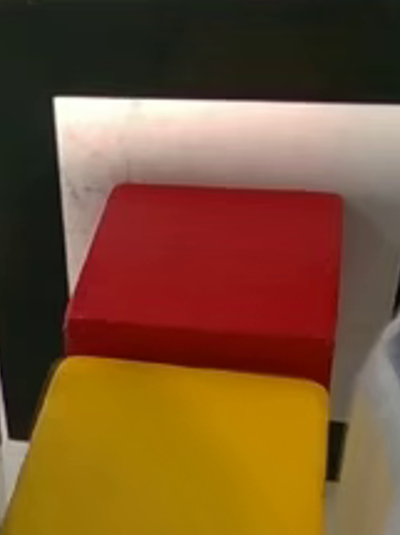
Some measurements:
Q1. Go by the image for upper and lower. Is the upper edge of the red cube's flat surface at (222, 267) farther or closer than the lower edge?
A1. Farther.

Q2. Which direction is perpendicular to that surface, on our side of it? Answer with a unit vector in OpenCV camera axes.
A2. [0.02, -0.82, -0.58]

